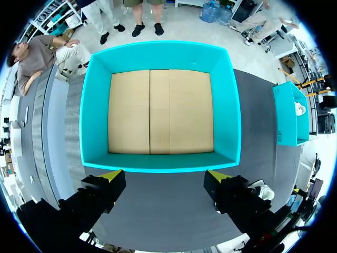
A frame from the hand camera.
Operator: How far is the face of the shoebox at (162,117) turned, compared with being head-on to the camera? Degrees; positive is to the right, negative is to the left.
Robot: 0
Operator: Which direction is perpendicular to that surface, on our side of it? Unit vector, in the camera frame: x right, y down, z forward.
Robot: x=0.05, y=-0.03, z=-1.00
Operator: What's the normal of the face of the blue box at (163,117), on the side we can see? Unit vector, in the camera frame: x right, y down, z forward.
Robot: x=0.05, y=-0.03, z=-1.00
